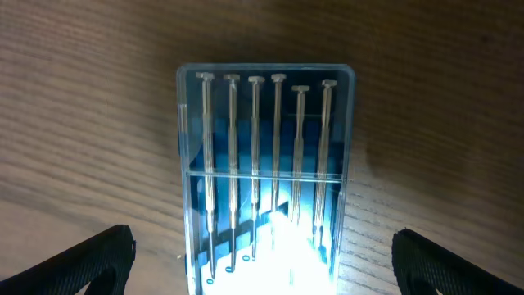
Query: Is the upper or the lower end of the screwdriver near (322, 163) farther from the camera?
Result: Lower.
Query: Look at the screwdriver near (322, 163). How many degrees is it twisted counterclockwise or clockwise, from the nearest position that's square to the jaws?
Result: 1 degree clockwise.
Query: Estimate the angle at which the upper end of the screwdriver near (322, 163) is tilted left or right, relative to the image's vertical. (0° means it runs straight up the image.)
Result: 4 degrees right.
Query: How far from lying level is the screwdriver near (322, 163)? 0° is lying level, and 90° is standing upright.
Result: 0 degrees.
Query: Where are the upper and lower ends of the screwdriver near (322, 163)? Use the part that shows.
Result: (328, 80) and (316, 247)
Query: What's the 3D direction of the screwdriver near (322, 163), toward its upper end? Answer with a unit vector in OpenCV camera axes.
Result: [0.02, -0.98, -0.20]
